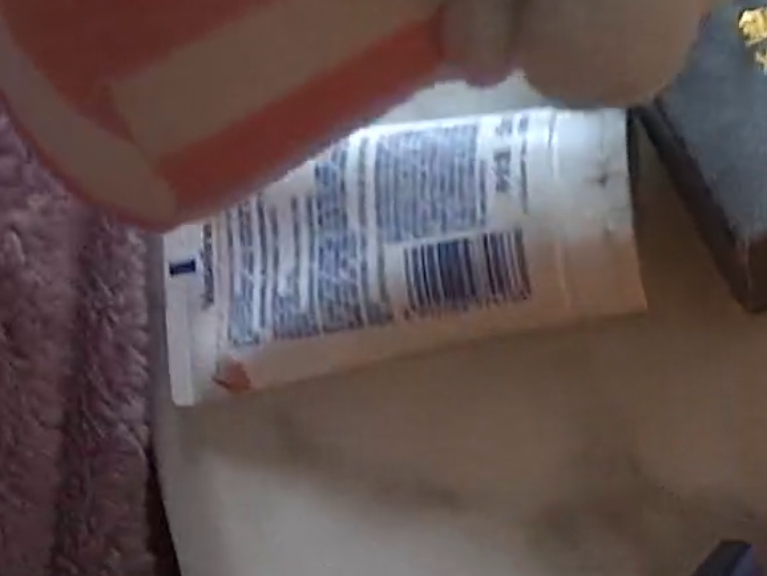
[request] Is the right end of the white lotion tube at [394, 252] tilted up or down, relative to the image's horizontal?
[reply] Up
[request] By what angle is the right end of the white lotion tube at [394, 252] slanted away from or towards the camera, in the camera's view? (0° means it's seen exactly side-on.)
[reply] 27 deg towards the camera
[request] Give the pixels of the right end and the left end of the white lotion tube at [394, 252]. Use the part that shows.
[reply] [639, 184] and [155, 329]
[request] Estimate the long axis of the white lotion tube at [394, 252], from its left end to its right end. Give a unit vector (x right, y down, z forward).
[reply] [0.86, -0.23, -0.45]
